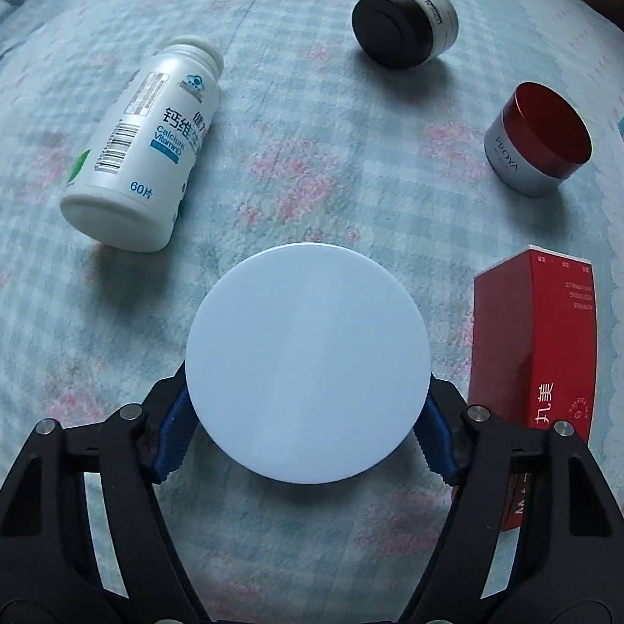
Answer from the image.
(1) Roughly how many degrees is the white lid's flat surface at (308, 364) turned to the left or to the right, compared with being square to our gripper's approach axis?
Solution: 0°
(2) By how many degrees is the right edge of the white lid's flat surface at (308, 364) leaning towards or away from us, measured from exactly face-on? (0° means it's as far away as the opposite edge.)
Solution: 2° away from us
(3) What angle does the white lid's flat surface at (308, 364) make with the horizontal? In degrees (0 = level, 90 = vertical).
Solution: 1°
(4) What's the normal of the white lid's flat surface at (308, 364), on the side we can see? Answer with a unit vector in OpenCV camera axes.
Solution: (0.04, -0.14, -0.99)
